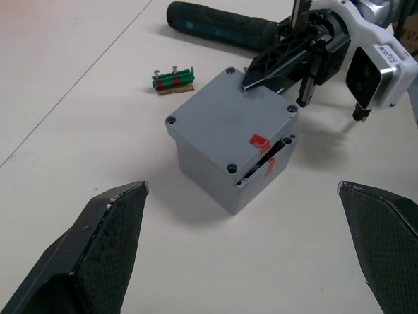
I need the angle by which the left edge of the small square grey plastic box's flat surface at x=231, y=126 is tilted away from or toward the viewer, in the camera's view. 0°
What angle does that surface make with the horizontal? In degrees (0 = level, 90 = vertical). 8°
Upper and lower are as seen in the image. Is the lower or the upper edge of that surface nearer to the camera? the lower edge
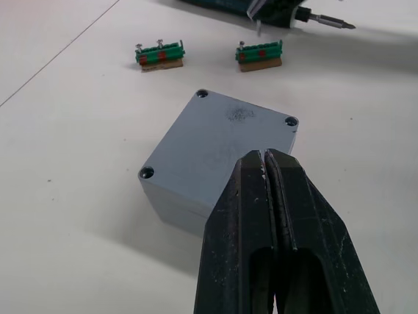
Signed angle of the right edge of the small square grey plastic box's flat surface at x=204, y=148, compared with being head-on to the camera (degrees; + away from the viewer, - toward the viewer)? -5
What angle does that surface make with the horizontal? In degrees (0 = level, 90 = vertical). 1°
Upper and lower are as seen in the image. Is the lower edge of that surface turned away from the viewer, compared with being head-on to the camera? no
